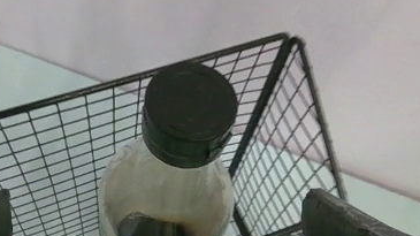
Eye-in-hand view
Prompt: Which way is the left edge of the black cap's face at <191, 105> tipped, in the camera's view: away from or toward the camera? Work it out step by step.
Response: Normal (right, down, forward): (0.16, -0.48, -0.86)
Result: toward the camera

